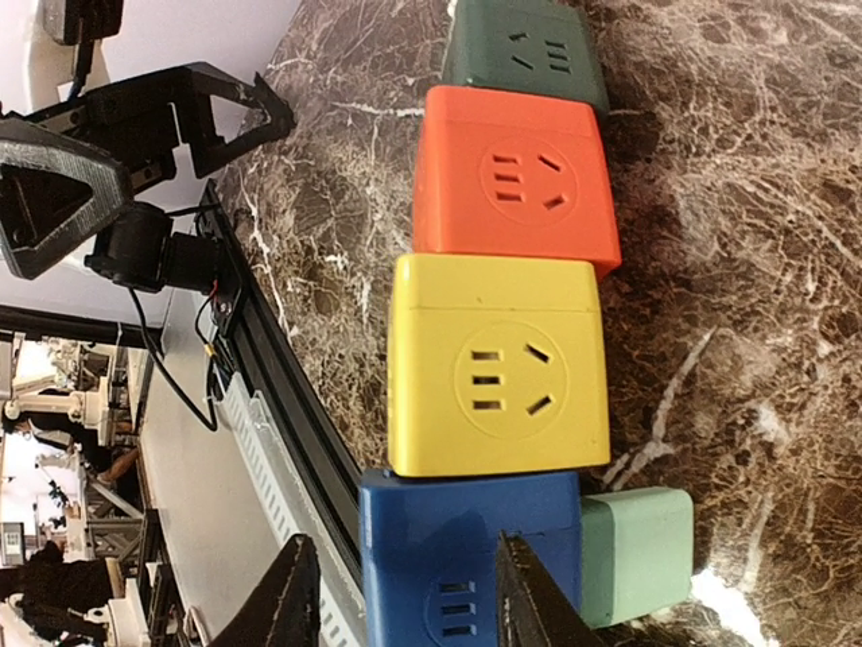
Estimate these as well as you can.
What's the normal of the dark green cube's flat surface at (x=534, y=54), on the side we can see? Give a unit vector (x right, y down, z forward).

x=0.08, y=-0.19, z=-0.98

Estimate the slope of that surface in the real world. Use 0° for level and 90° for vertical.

49 degrees.

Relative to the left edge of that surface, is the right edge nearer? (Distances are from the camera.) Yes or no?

No.

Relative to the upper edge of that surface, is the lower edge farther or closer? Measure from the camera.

Closer.

